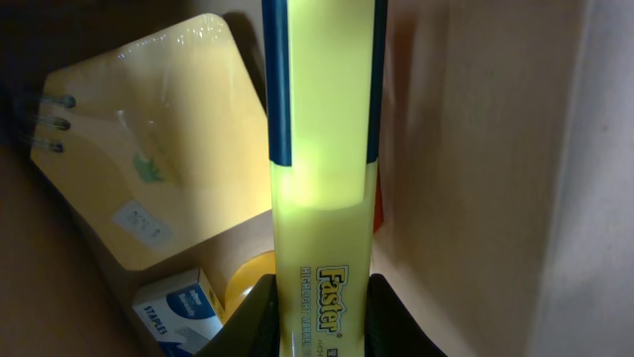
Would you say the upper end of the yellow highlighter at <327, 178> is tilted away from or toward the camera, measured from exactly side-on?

toward the camera

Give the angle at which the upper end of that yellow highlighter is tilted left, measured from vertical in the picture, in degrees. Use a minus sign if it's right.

-1

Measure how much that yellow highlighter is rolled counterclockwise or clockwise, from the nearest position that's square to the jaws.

0°

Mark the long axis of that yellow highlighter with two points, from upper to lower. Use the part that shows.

<329, 0> and <325, 356>

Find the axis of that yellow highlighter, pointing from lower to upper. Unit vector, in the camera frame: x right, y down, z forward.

(0.00, -0.93, -0.37)

